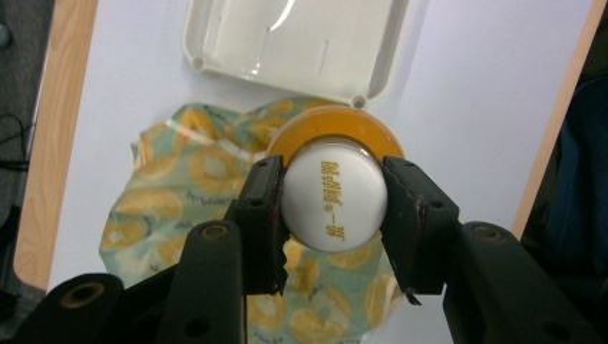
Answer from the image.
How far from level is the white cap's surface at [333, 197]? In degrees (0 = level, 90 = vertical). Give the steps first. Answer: Normal (right, down, forward): (-0.08, 0.17, -0.98)
Up: (-0.14, 0.10, -0.98)
Result: 5°
